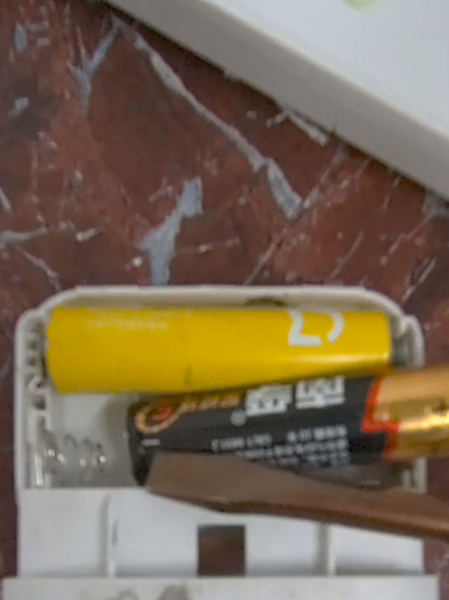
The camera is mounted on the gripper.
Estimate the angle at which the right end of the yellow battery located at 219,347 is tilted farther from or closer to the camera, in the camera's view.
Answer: closer by 5°
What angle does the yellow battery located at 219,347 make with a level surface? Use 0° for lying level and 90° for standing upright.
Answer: 3°
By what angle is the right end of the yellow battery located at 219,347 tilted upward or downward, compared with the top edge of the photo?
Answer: up by 3°
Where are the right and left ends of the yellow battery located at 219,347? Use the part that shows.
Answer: 391,339 and 46,356
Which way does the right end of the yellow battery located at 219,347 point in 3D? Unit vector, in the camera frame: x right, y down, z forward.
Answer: [1.00, -0.05, -0.08]
